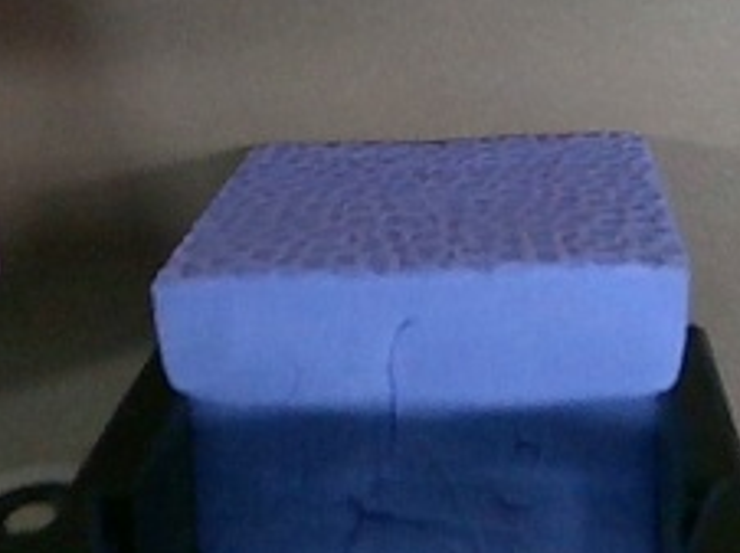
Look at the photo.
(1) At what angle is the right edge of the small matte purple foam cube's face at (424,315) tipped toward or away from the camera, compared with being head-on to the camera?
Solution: 5° toward.
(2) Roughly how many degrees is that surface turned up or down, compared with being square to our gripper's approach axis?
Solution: 0°.
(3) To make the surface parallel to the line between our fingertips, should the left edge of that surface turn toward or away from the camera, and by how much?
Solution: Turn it 2° toward the camera.
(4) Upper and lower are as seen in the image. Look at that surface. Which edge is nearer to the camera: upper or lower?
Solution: Upper.
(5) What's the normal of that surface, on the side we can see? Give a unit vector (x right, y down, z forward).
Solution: [-0.13, 0.38, -0.92]
